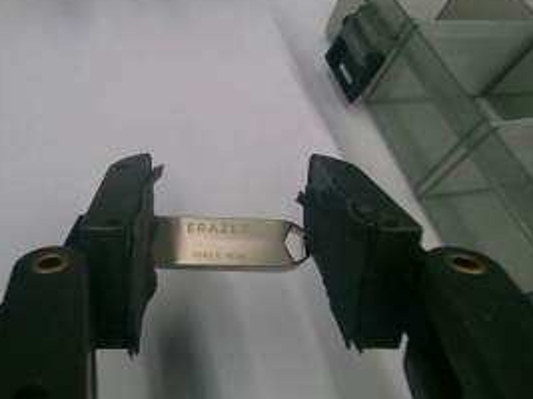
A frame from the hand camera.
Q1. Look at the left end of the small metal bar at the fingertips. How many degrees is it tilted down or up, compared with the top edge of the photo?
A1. 3 degrees up.

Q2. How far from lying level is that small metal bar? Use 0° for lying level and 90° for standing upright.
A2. 9 degrees.

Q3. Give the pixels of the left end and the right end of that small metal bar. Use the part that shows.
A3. (154, 241) and (306, 248)

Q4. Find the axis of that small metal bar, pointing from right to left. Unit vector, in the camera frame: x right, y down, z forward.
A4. (-0.99, -0.03, -0.11)

